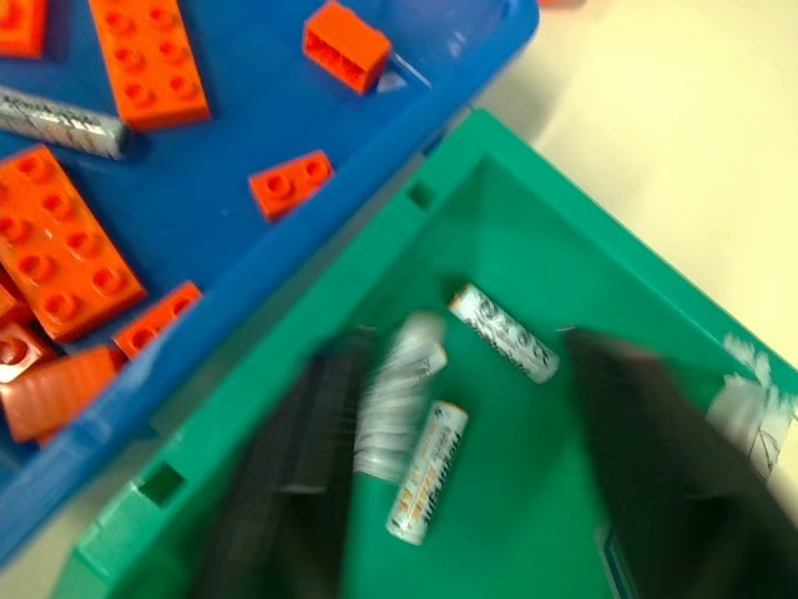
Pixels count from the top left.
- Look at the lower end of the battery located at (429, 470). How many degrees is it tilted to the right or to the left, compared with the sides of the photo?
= 22° left.
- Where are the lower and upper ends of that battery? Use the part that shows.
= (401, 539) and (455, 405)
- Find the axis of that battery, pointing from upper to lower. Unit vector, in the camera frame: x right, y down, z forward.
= (-0.40, 0.88, -0.26)
